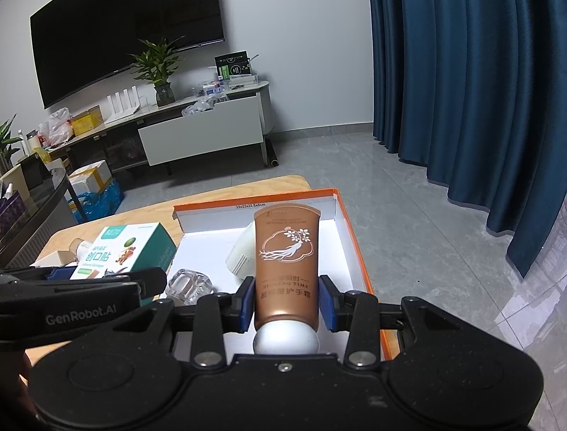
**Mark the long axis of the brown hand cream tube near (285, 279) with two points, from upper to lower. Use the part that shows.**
(284, 203) and (287, 354)

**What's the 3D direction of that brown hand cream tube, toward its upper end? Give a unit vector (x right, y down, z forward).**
[-0.01, -0.65, 0.76]

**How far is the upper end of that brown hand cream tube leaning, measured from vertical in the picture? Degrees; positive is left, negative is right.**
1

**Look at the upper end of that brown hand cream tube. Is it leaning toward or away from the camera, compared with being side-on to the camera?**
Away.

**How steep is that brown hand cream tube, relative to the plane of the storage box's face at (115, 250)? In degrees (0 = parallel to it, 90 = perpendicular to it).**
1 deg.

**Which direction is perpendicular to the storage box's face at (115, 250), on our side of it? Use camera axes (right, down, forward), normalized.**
[-0.20, -0.76, -0.62]

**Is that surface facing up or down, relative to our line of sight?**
Up.

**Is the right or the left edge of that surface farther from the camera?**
Left.

